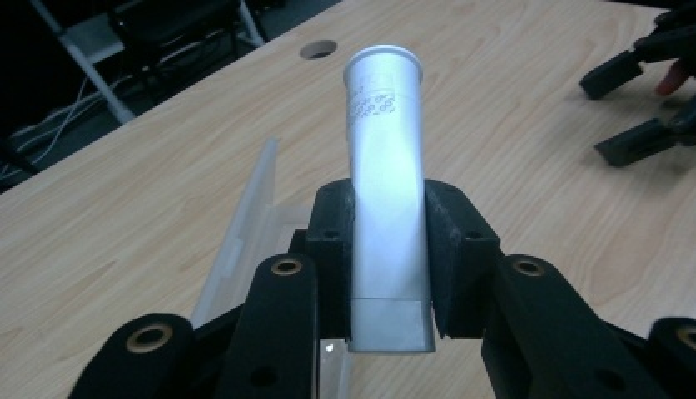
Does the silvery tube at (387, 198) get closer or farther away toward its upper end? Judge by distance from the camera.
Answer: Farther away.
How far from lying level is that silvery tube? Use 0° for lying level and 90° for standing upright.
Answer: 18 deg.
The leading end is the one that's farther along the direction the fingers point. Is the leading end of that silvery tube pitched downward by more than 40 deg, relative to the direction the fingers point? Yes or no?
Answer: No.
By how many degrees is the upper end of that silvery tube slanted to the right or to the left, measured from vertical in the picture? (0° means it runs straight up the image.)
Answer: Left by 2 deg.
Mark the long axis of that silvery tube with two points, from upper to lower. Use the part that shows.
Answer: (382, 45) and (391, 351)
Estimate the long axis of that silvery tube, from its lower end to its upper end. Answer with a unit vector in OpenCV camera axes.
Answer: x=0.02, y=-0.93, z=0.38
